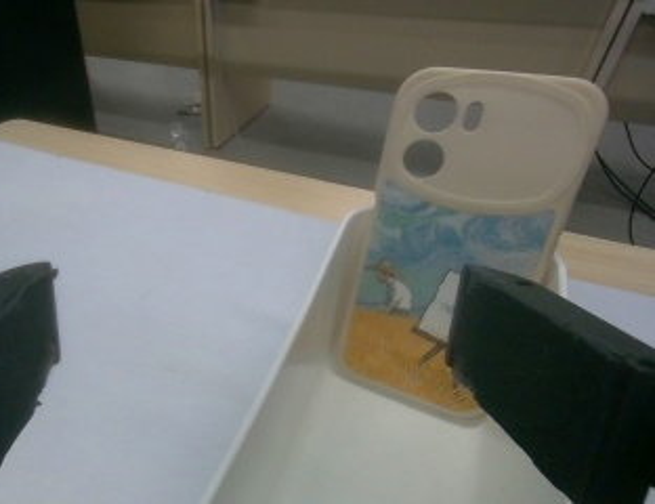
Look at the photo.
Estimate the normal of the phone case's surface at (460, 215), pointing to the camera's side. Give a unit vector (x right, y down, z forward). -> (-0.29, 0.28, -0.92)
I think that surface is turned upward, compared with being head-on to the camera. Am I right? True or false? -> False
